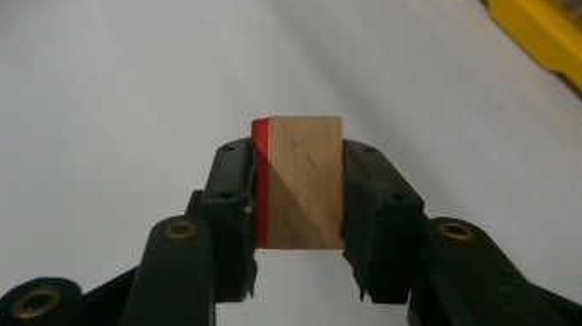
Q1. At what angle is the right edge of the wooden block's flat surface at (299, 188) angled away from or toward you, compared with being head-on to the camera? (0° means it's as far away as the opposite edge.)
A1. 0 degrees

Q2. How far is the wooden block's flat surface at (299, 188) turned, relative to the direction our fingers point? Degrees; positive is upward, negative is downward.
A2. 26

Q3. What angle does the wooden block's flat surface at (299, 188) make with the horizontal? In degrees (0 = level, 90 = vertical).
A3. 8 degrees

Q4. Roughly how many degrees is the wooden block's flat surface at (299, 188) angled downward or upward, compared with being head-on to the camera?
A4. Upward by 3 degrees

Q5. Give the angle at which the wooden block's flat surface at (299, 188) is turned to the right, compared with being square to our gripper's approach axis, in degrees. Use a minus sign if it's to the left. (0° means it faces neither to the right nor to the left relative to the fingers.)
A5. -7

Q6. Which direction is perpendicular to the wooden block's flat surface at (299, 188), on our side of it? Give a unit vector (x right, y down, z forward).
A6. [-0.02, -0.12, -0.99]

